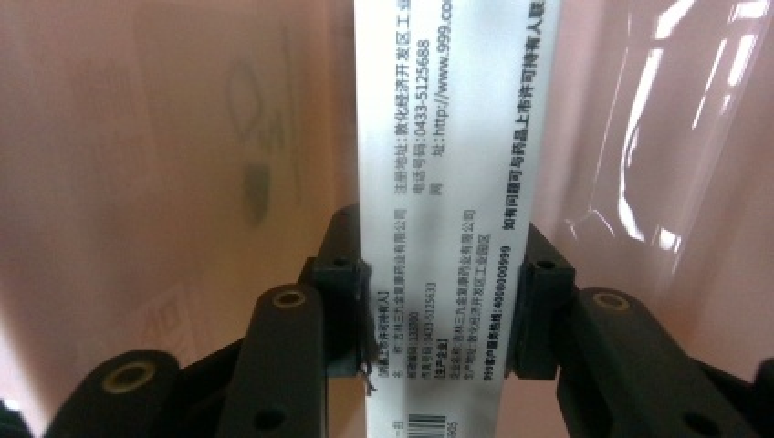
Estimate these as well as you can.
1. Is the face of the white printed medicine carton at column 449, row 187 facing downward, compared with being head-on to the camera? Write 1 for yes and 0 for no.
1
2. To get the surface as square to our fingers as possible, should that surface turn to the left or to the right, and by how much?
turn it 3° right
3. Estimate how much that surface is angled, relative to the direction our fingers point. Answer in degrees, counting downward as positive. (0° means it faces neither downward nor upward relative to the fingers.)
5
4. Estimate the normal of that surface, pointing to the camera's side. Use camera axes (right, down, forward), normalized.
[-0.05, 0.39, -0.92]
